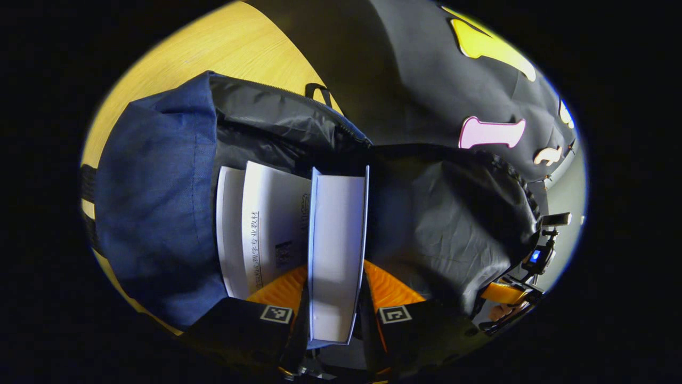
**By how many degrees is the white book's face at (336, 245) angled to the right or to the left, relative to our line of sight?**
6° to the left

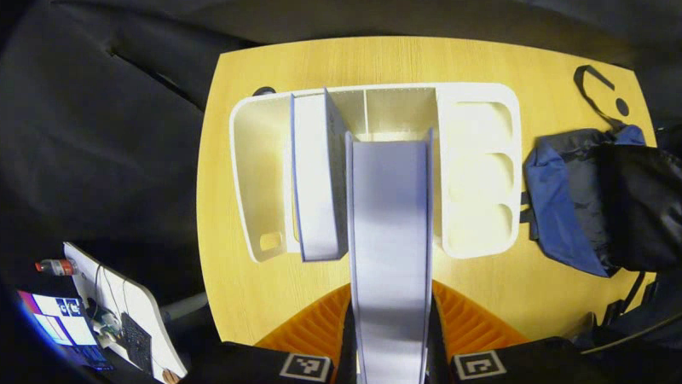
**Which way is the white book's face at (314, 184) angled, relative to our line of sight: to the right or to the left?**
to the left

